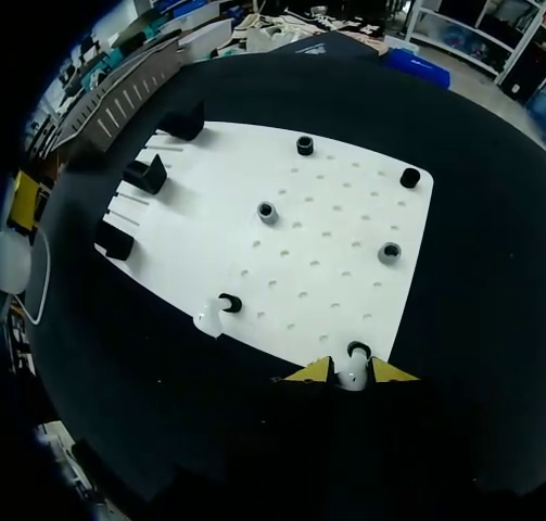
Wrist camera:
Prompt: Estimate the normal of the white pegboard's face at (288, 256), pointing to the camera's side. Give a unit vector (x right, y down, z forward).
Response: [-0.24, -0.25, -0.94]

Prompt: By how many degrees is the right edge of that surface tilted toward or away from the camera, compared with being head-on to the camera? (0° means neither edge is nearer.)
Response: 10 degrees toward.

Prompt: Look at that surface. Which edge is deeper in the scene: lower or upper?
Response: Upper.

